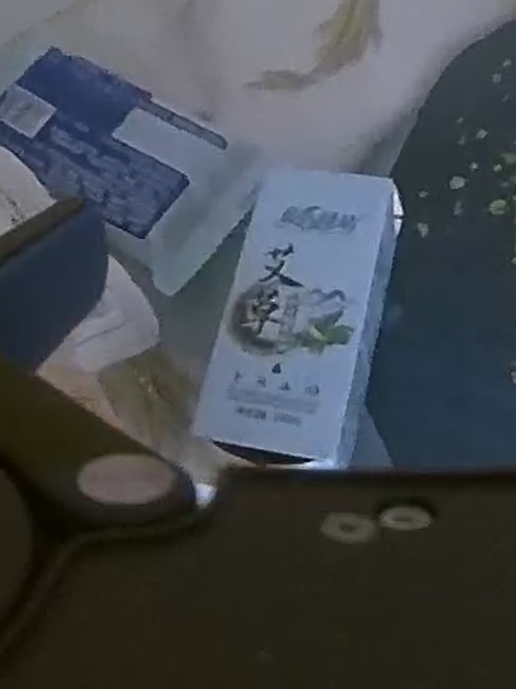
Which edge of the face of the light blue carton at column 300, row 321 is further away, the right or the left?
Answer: The left edge.
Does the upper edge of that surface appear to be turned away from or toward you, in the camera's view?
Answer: Away.
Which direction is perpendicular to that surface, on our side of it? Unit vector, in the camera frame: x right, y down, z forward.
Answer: (-0.18, -0.41, -0.90)
